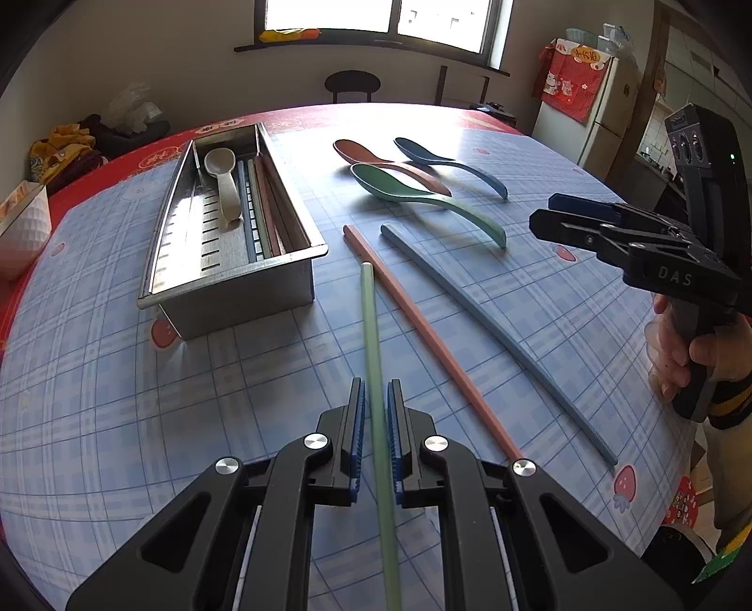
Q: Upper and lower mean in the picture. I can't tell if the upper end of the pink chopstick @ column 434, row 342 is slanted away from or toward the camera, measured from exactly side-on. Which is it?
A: away from the camera
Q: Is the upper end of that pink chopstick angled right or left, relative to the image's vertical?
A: left
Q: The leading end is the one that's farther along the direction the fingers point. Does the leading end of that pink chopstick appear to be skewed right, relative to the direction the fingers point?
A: no
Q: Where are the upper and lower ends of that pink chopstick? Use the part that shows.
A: column 344, row 225 and column 518, row 461
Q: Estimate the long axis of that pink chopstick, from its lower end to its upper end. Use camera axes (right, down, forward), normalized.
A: (-0.48, -0.70, 0.52)
